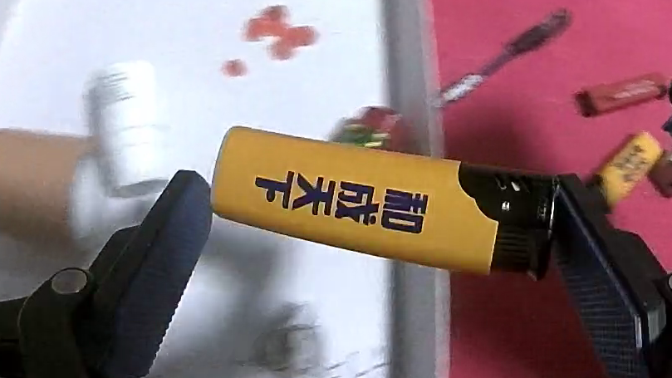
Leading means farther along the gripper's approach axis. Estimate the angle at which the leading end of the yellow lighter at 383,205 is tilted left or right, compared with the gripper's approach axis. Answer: Left by 75 deg.
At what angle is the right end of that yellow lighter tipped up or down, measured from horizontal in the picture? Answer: Down by 10 deg.
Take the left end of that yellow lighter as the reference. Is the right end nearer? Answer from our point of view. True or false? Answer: True.
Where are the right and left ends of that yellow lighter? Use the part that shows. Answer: 554,228 and 214,170
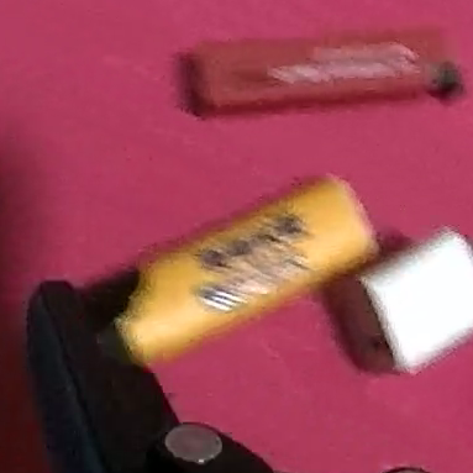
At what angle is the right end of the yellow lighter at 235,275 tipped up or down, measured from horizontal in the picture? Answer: Up by 27 deg.
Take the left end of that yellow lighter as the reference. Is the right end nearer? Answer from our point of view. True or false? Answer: False.
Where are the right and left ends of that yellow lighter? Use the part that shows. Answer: 361,205 and 105,338
